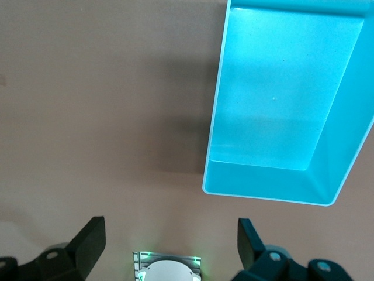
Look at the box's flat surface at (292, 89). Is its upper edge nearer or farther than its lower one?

Nearer.

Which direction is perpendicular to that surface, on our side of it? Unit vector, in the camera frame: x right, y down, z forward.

x=-0.08, y=0.44, z=-0.89

